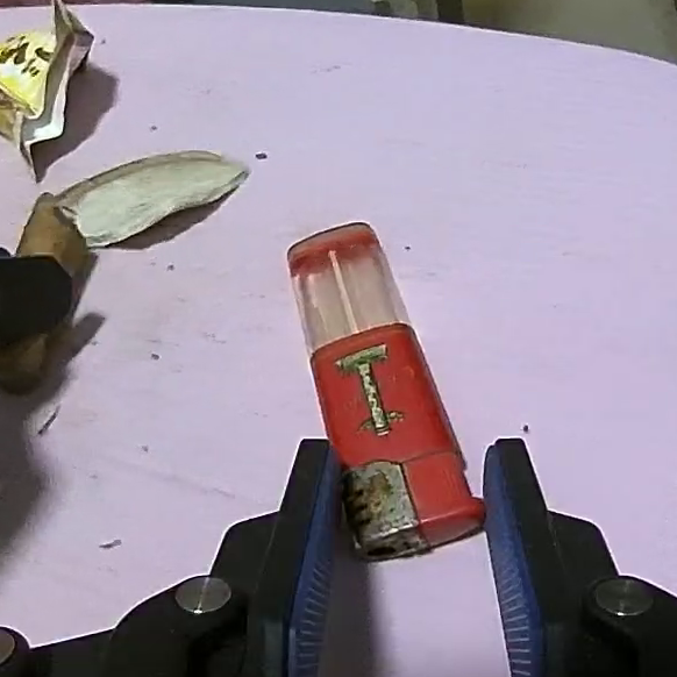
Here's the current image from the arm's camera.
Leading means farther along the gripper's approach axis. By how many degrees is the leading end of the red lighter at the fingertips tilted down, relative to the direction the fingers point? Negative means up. -26
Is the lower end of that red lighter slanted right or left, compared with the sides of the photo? right
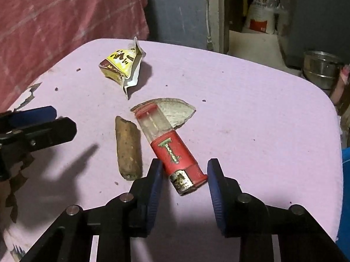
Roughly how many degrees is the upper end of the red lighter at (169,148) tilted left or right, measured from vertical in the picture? left by 33 degrees
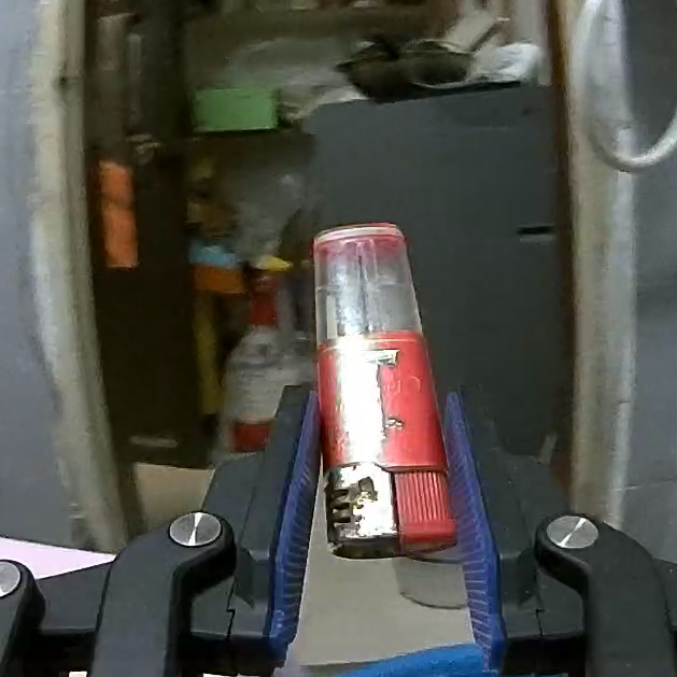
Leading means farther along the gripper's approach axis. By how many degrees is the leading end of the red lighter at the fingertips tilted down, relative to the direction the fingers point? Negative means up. -28
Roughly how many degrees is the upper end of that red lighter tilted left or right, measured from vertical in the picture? left by 7 degrees
